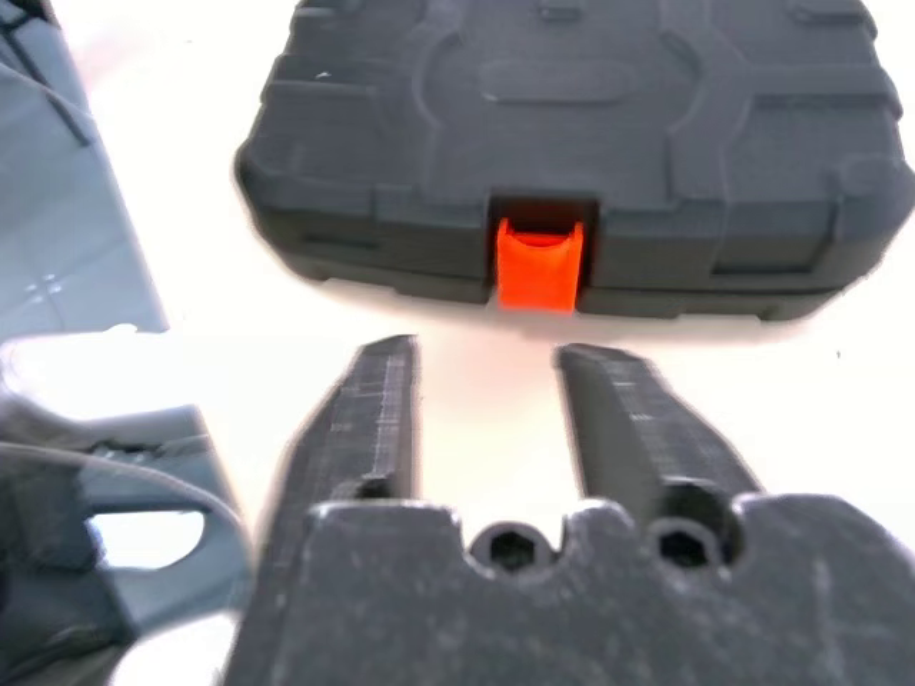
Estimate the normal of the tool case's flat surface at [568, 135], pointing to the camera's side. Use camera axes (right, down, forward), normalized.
[-0.09, -0.43, -0.90]
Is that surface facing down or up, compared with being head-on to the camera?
Up
